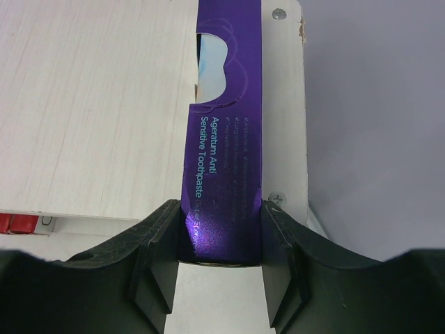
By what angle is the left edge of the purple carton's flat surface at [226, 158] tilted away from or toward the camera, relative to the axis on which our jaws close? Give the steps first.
Normal (right, down, forward): x=-0.03, y=-0.32, z=-0.95
Line between the fingertips: x=1.00, y=0.00, z=0.01
Result: away from the camera by 2°
